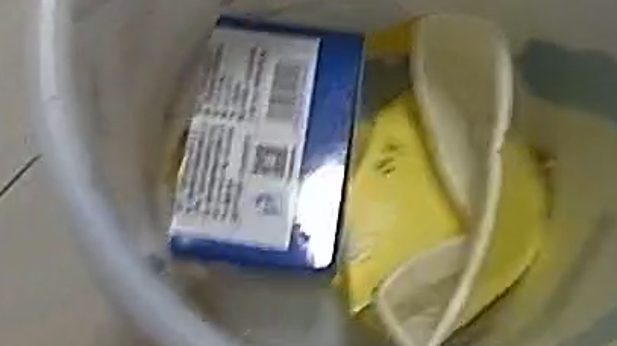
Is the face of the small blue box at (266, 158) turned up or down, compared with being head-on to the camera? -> Up.
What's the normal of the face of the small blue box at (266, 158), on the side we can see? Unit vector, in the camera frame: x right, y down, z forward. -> x=0.02, y=-0.28, z=-0.96
